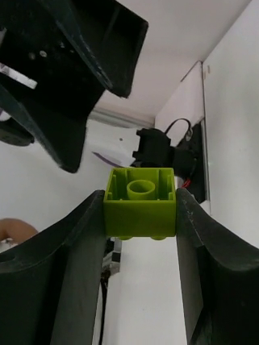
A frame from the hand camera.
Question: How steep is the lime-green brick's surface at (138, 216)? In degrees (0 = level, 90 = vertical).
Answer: 76 degrees

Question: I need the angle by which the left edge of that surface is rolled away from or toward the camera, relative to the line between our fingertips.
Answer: 0 degrees

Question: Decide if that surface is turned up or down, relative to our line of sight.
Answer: Down

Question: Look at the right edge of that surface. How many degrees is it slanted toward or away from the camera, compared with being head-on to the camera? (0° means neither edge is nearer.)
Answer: 3 degrees toward

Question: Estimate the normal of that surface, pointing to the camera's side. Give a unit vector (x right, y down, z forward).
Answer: [-0.08, 0.36, -0.93]

